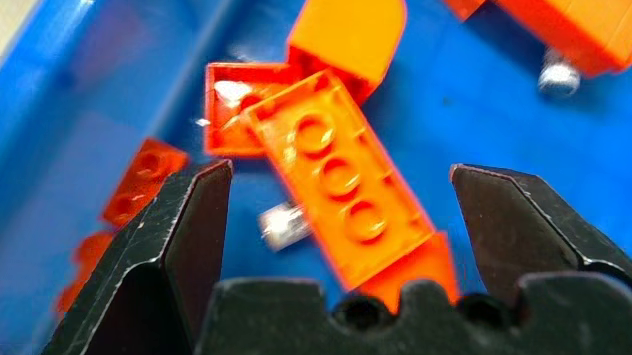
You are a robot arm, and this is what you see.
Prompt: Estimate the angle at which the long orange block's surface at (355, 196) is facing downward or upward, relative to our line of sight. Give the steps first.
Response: Normal (right, down, forward): x=0.11, y=-0.21, z=-0.97
Result: 9° upward

